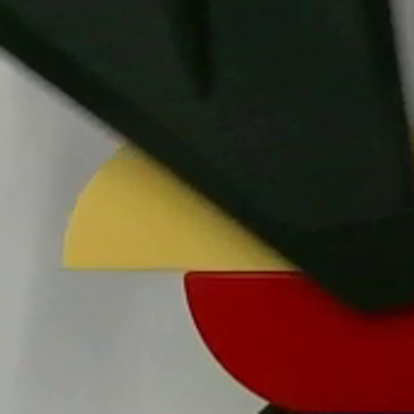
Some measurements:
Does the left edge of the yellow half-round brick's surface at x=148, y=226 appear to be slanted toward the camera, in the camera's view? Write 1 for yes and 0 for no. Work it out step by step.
Normal (right, down, forward): x=-0.28, y=0.08, z=-0.96
Result: 0
